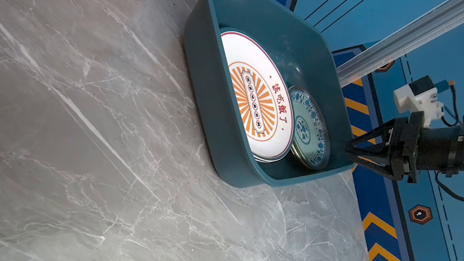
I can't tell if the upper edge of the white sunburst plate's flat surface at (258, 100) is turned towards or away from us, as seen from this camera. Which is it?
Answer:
Away.
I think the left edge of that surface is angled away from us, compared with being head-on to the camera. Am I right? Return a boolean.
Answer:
False
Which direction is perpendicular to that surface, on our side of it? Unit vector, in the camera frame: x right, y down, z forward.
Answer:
x=0.67, y=-0.39, z=-0.64
